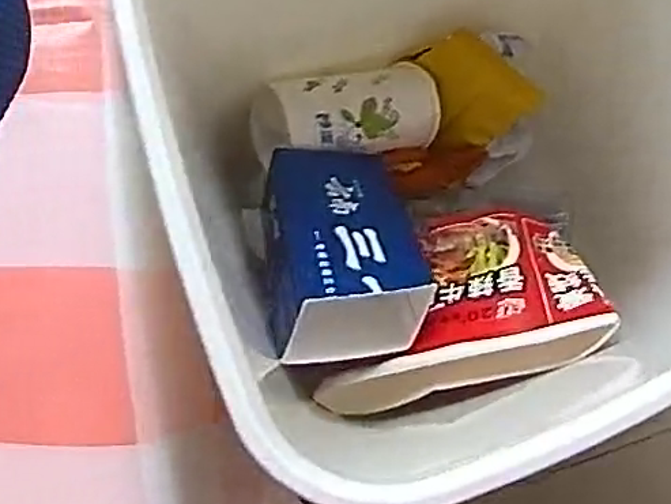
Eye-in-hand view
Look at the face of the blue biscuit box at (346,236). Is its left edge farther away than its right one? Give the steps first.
Normal (right, down, forward): (0.10, -0.71, -0.69)
Result: no
